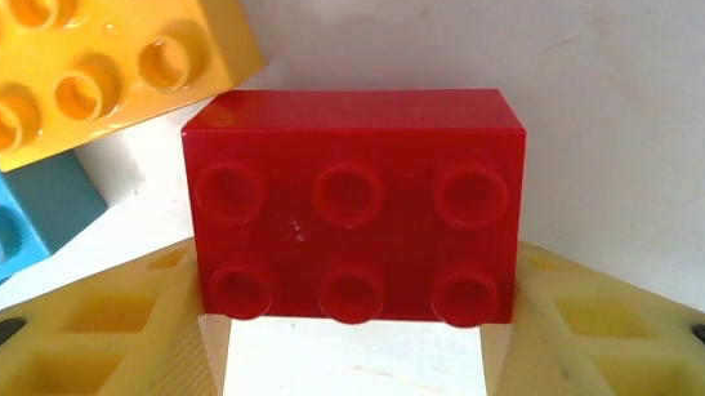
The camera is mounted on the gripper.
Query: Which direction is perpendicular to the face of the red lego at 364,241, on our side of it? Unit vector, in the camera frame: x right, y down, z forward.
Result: [-0.07, 0.43, -0.90]
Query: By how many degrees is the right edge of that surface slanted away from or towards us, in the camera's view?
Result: 3° towards us
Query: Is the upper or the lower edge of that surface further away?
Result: The lower edge
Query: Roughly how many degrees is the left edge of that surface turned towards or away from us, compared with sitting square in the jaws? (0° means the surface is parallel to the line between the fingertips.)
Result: 4° away from us
